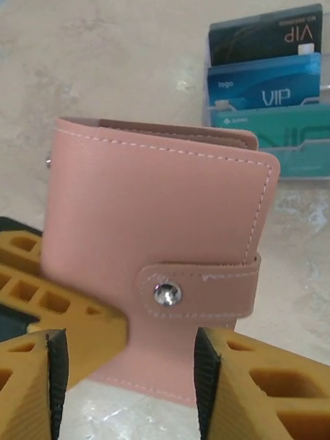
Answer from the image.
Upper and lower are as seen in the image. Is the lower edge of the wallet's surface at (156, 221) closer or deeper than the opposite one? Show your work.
Normal (right, down, forward): x=-0.09, y=0.34, z=-0.94
Result: deeper
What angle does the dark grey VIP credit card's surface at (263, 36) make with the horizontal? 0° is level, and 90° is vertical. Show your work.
Normal (right, down, forward): x=-0.31, y=0.54, z=-0.79
Up: x=-0.31, y=-0.30, z=-0.90
Result: 50 degrees
